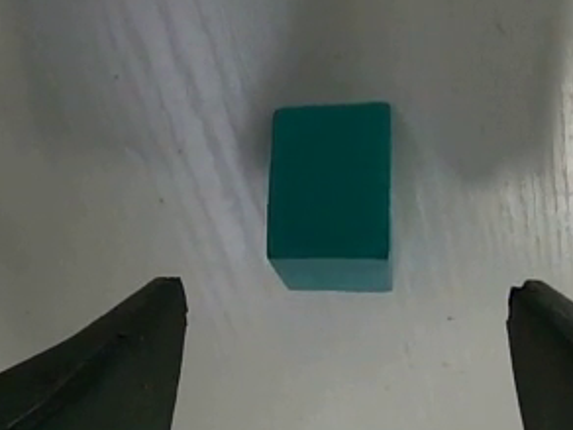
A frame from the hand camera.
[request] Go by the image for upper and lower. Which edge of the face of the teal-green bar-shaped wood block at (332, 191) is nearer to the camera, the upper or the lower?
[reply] The lower edge.
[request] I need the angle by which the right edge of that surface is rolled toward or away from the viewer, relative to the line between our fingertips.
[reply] Toward the viewer by 2°.
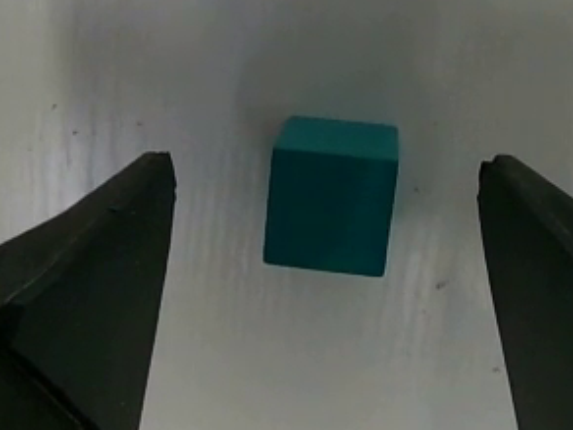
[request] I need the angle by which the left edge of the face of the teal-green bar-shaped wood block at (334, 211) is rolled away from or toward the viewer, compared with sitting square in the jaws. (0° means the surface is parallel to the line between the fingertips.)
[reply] Away from the viewer by 5°.
